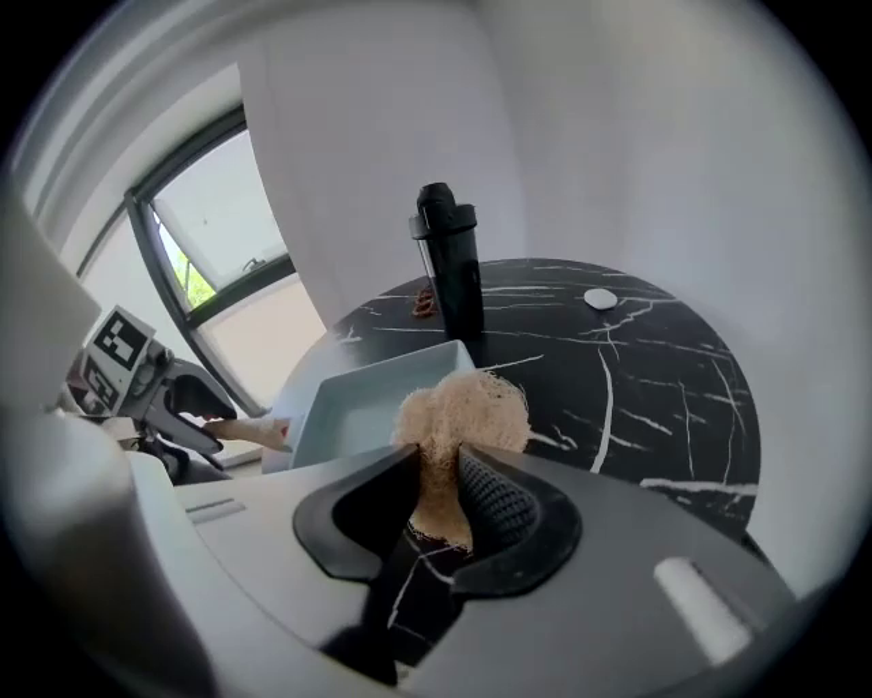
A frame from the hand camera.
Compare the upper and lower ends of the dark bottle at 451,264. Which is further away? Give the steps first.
Ends: upper 429,184; lower 468,338
Axis, lower to upper (right, down, forward): [-0.27, -0.72, -0.64]
Result: The lower end

